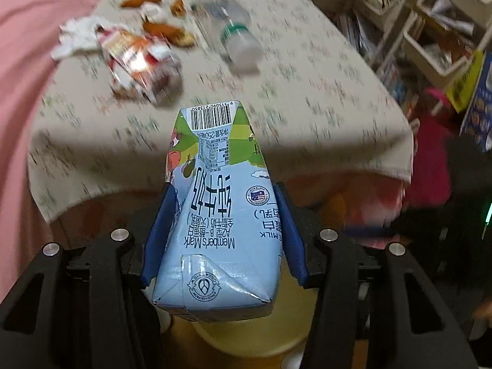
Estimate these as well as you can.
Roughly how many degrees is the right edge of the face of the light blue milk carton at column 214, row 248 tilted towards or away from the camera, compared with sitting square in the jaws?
5° towards
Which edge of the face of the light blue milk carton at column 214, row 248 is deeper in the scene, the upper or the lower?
Upper
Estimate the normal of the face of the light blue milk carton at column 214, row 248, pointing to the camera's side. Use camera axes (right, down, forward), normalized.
(0.00, -0.66, -0.75)
